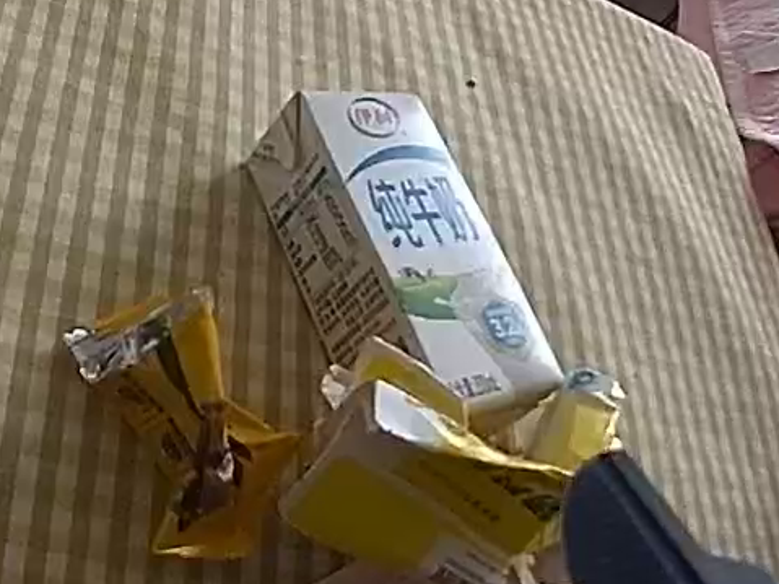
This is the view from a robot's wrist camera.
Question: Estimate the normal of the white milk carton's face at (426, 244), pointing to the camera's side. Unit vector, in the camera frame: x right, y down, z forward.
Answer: x=0.53, y=-0.51, z=-0.67

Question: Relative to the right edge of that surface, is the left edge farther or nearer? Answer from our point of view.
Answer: Nearer

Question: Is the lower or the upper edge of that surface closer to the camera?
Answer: The lower edge

